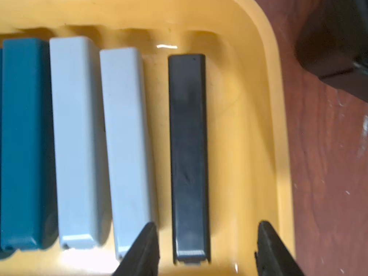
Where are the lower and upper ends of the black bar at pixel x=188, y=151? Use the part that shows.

x=190, y=263 and x=186, y=54

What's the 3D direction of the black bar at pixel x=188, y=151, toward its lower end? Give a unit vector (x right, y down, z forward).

(0.03, 0.99, 0.12)

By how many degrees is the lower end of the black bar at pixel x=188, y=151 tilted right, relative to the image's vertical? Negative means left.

1

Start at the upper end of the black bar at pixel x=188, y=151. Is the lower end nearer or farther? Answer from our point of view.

farther

